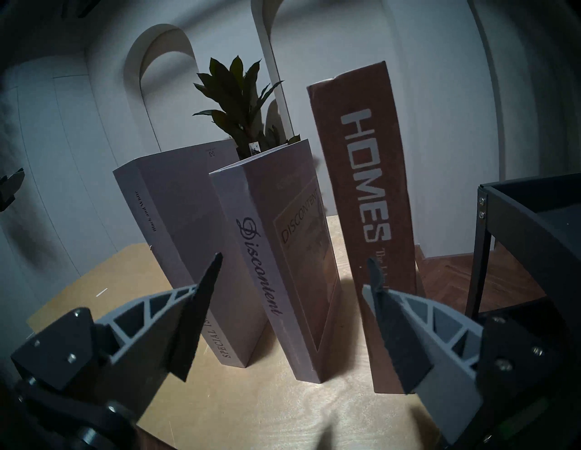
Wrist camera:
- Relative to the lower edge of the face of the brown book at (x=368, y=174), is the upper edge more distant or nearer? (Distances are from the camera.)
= Nearer
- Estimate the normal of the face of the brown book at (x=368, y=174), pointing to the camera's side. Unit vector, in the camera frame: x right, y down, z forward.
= [-0.31, 0.45, -0.84]
